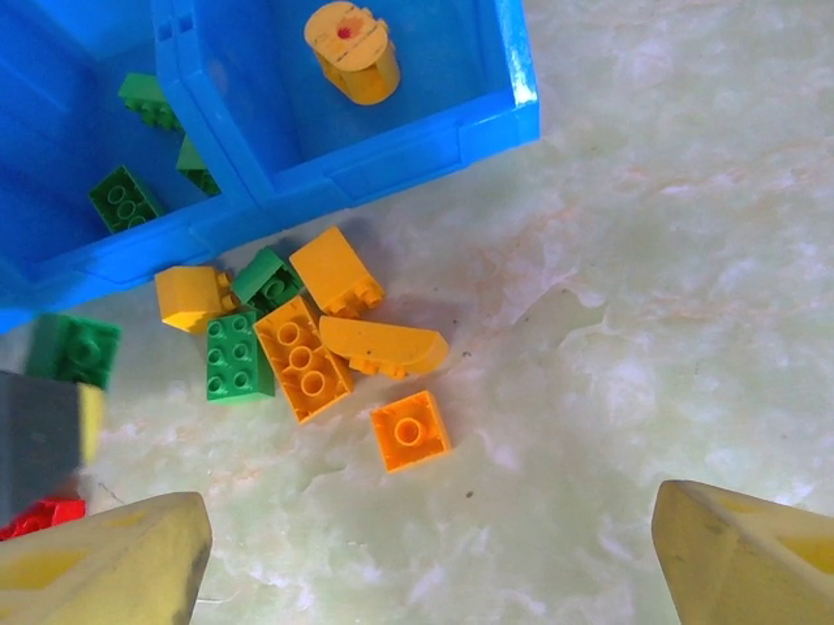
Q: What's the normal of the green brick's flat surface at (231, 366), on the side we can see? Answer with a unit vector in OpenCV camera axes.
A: (-0.22, -0.28, -0.93)
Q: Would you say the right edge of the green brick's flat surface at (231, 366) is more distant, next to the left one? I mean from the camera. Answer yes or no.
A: No.
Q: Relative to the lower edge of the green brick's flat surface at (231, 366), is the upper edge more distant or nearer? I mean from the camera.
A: More distant.
